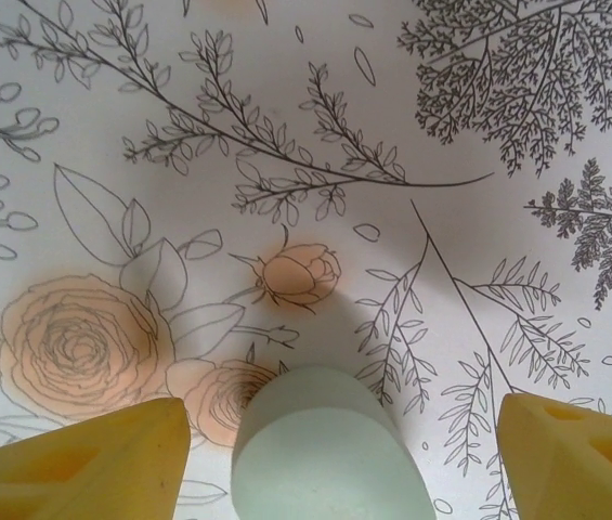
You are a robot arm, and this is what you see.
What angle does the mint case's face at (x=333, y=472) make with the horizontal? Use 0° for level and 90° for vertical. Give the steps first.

Normal (right, down, forward): [0.07, 0.16, -0.98]
Up: [0.08, 0.23, -0.97]
Result: 4°

